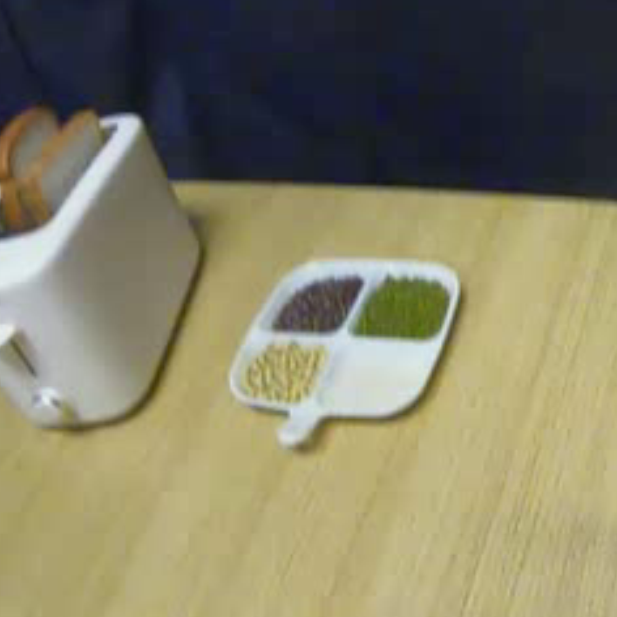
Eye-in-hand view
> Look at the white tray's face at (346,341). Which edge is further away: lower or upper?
upper
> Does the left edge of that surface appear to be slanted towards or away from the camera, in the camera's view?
away
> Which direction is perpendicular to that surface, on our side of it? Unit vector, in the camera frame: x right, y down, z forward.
x=-0.30, y=-0.68, z=-0.67
